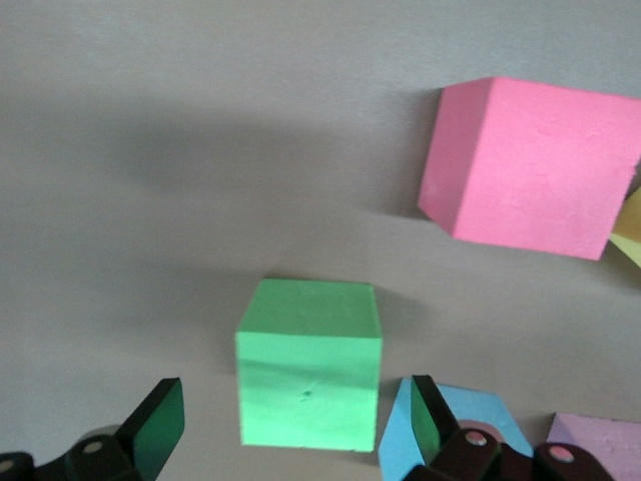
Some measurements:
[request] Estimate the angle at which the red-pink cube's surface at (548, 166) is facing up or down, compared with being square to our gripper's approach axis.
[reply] down by 9°
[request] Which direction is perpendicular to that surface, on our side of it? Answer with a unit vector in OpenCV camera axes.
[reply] [-0.02, 0.27, -0.96]
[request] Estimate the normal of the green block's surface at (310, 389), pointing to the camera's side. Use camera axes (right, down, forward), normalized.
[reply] [-0.06, 0.26, -0.96]
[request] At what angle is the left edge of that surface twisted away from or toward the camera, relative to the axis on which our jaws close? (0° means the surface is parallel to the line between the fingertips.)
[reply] away from the camera by 4°
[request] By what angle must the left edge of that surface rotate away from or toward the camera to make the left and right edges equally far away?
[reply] turn it toward the camera by 5°
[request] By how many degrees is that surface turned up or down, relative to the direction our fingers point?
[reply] down by 8°
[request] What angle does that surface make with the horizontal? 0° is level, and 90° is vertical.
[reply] 2°
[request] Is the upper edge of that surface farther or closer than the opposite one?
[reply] closer
